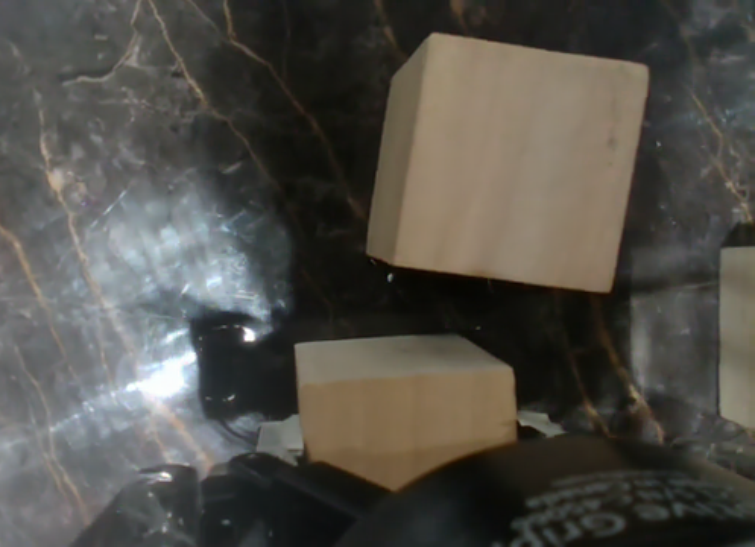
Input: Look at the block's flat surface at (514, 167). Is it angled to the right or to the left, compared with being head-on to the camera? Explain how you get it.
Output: Normal (right, down, forward): x=0.16, y=0.07, z=-0.98
Result: To the right
